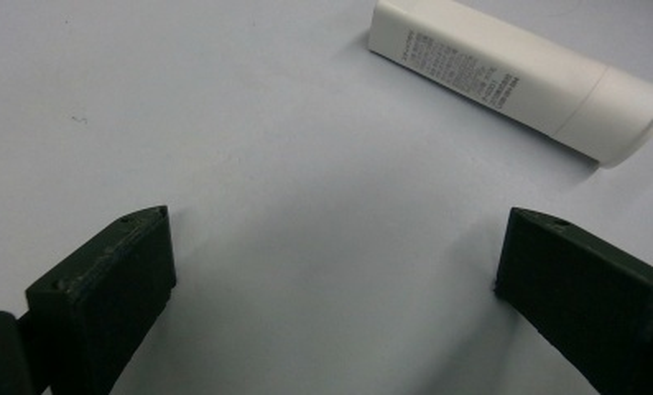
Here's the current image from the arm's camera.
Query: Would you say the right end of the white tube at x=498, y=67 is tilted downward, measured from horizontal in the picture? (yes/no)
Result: yes
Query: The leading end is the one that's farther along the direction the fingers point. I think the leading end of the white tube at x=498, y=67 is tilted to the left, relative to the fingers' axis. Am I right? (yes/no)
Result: yes
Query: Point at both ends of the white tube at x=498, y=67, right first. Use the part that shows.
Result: x=652, y=133 and x=373, y=13
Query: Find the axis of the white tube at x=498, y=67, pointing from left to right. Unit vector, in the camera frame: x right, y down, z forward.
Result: (0.82, 0.52, -0.24)
